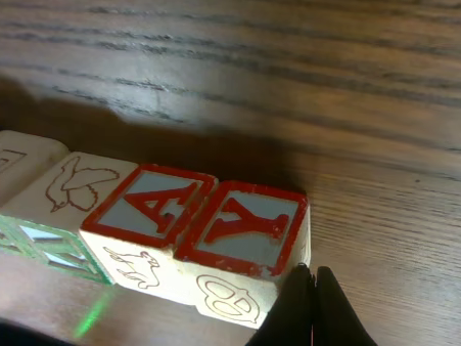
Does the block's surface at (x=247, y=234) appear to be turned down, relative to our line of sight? No.
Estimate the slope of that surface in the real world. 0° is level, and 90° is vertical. 83°.
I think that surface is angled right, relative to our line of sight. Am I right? No.
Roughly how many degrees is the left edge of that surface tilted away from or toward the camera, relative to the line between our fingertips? 0°.
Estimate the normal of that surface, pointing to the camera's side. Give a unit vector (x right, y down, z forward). [-0.18, -0.66, -0.73]
